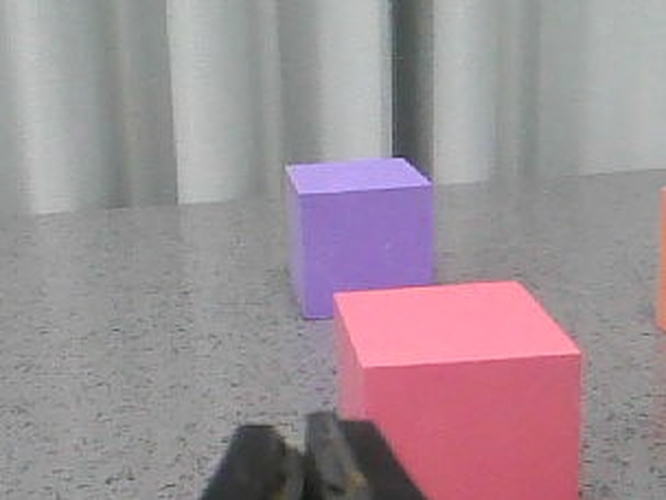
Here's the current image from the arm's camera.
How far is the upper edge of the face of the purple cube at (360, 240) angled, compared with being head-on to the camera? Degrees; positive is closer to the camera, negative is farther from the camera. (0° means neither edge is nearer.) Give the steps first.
Normal (right, down, forward): x=0.17, y=0.30, z=-0.94
Result: 17

